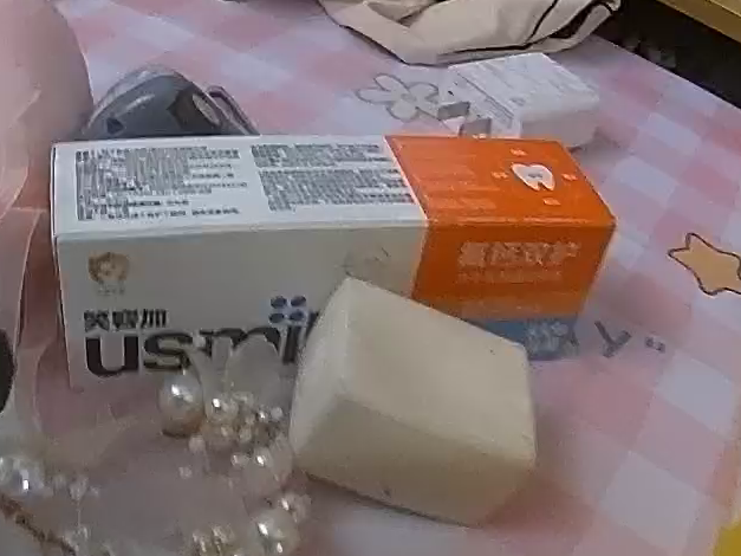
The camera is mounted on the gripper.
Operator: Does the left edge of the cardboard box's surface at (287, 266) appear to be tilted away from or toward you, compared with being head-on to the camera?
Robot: toward
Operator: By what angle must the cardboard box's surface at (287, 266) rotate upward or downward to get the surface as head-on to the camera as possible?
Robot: turn it up by 40 deg
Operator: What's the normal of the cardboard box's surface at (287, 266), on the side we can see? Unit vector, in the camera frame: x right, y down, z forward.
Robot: x=0.25, y=0.65, z=-0.72
